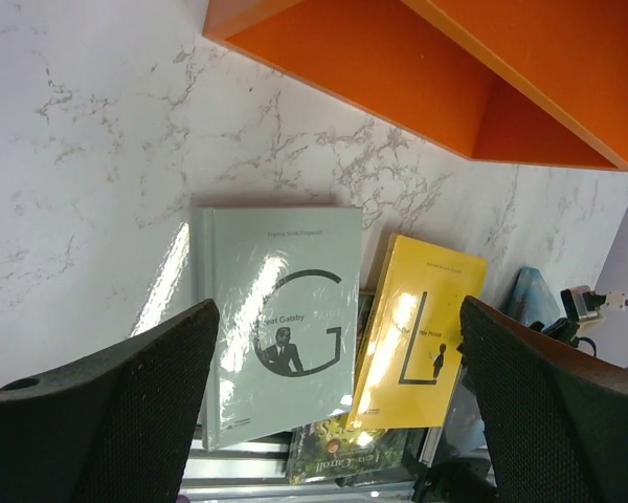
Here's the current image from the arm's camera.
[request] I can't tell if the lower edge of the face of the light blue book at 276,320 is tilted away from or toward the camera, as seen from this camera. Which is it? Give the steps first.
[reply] Normal (right, down, forward): (0.45, 0.20, -0.87)
Result: away from the camera
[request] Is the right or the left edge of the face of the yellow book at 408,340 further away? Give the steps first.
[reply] Normal (right, down, forward): (0.43, 0.17, -0.88)
Result: the right edge
